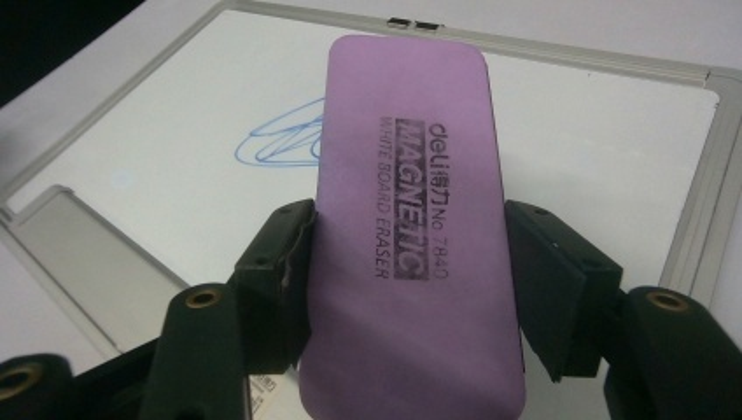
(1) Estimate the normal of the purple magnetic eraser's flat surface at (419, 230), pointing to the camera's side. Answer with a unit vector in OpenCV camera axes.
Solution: x=0.01, y=-0.37, z=-0.93
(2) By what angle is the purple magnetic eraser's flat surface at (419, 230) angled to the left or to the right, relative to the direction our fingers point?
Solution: 0 degrees
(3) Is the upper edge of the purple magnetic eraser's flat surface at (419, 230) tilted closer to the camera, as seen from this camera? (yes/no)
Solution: no
